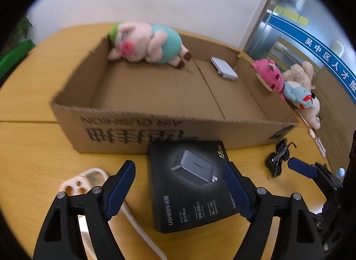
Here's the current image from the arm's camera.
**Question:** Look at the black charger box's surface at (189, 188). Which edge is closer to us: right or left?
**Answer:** The left edge

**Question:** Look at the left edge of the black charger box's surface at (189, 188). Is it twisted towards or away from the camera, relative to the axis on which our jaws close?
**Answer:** Towards the camera

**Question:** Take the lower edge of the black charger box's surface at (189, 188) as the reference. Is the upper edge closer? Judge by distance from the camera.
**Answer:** No

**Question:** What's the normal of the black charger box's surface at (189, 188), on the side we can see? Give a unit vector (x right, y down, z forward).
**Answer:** (0.28, -0.57, -0.77)

